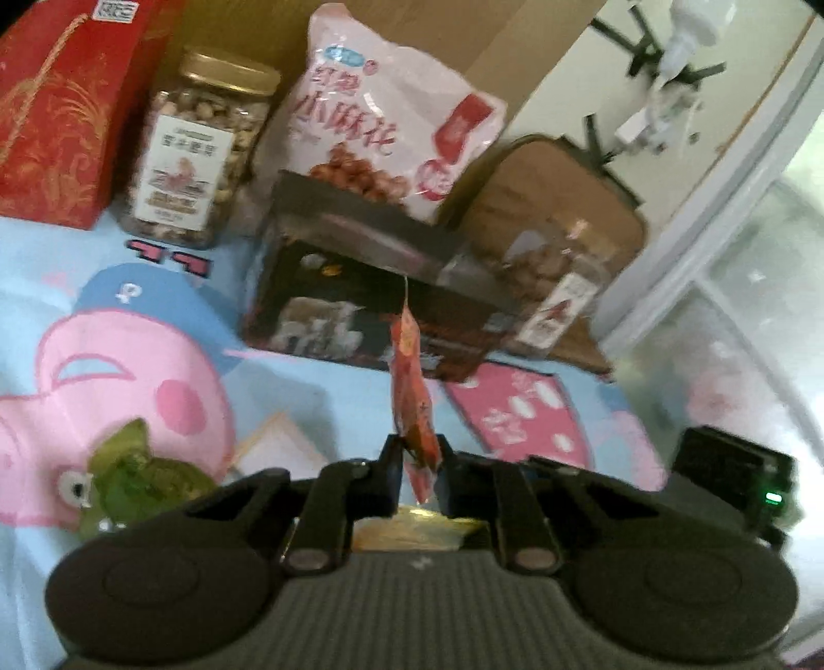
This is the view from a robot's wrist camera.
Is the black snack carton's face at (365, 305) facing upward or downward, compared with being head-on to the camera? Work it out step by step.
Normal (right, down, forward): x=0.31, y=0.65, z=-0.69
Result: down
